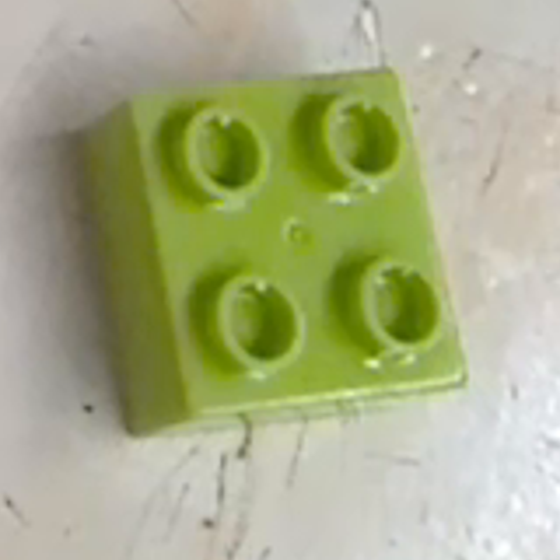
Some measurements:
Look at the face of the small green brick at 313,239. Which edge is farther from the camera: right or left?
right
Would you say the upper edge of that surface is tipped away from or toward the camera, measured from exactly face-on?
away
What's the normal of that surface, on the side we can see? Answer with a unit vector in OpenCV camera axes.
x=0.35, y=-0.21, z=-0.91
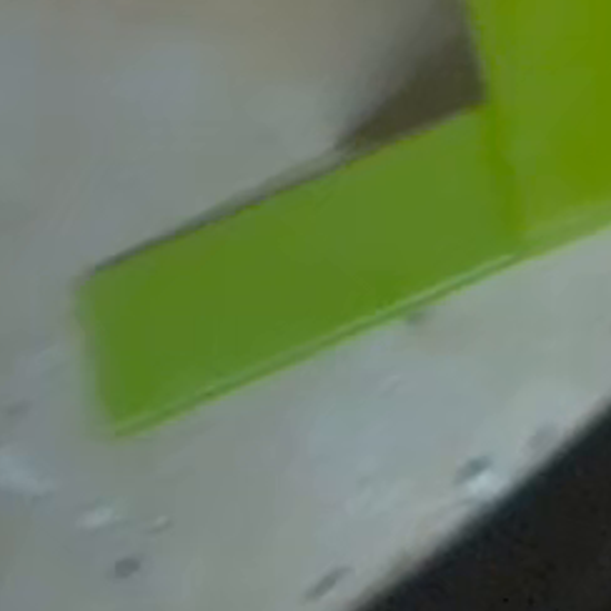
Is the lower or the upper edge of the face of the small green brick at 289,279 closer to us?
upper
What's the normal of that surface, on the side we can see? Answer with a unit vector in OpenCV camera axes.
x=-0.61, y=0.33, z=-0.72
